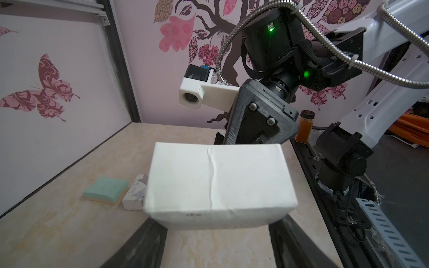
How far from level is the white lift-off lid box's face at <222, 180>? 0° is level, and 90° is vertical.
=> 24°
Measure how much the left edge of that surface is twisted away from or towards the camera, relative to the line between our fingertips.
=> Towards by 4°
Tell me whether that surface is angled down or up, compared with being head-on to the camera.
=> Up
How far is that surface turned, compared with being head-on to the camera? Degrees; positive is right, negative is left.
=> 6
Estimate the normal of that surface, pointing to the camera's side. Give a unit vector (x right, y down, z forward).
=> (0.05, -0.59, -0.80)
